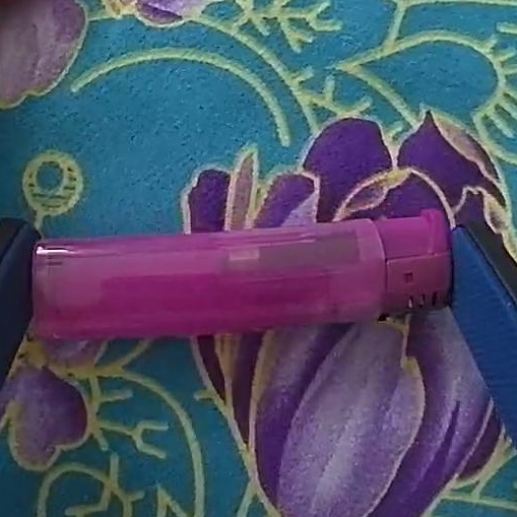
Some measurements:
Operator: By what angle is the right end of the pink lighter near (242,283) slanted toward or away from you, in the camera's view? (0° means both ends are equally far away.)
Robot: Away from me by 3 degrees
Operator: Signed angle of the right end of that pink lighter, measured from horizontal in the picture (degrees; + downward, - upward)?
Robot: -5
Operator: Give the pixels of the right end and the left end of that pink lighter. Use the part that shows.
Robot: (452,256) and (30,292)
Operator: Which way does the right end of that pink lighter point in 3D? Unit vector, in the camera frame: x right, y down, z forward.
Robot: [0.99, -0.09, 0.08]
